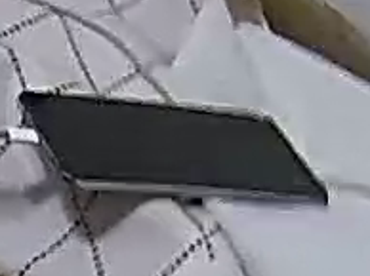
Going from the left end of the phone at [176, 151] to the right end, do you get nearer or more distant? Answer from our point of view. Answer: more distant
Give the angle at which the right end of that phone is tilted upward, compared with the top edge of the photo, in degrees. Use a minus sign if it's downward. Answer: -6
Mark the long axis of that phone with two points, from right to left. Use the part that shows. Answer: [328, 171] and [21, 137]
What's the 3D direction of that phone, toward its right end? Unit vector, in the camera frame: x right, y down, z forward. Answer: [0.89, 0.05, 0.45]
